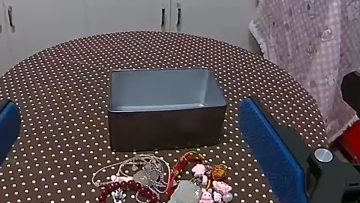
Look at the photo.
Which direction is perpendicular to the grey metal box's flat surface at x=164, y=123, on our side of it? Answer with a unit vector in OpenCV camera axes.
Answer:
x=0.19, y=0.59, z=-0.78
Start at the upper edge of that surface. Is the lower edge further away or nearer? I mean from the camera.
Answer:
further away
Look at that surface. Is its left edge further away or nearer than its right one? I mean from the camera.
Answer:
nearer
